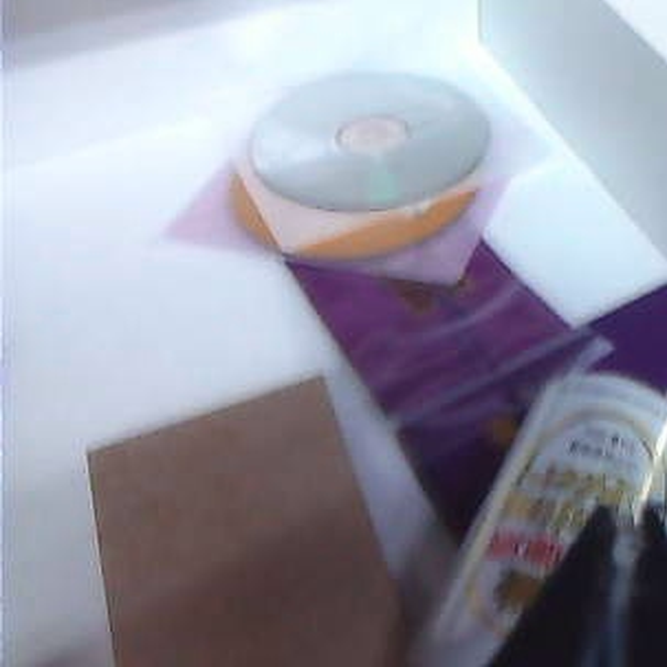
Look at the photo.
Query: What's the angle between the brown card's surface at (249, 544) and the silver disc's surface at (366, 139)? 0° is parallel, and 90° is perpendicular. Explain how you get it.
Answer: Normal (right, down, forward): x=-0.13, y=-0.63, z=-0.77
Other normal: x=-0.13, y=-0.63, z=-0.77
Result: 0 degrees
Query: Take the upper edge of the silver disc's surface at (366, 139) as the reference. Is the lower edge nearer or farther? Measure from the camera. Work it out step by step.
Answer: Normal (right, down, forward): x=-0.13, y=-0.63, z=-0.77
Result: Nearer
